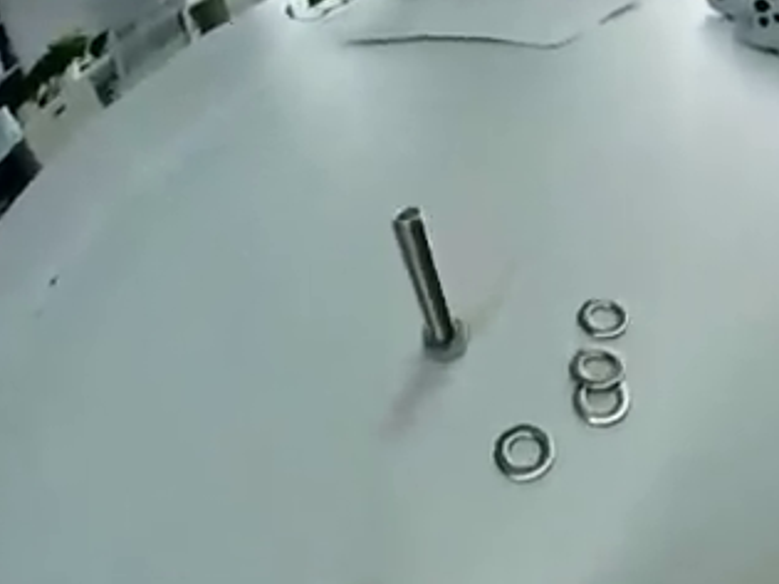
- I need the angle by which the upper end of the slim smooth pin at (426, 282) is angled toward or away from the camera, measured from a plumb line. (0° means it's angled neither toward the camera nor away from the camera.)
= 1 deg away.
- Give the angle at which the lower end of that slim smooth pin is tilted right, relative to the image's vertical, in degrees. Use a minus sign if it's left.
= 17
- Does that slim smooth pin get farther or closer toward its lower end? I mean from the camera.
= Farther.
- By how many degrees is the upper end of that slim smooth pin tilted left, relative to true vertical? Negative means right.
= 0
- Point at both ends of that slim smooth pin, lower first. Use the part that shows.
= (450, 356) and (404, 209)
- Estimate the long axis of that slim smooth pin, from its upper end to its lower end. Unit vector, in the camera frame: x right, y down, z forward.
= (0.29, 0.68, 0.67)
